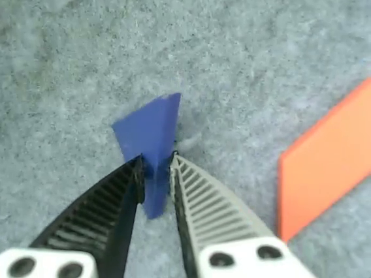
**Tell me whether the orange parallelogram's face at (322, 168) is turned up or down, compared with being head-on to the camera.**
down

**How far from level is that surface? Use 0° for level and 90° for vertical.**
4 deg

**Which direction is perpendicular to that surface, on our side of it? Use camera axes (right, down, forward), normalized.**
(-0.13, 0.16, -0.98)

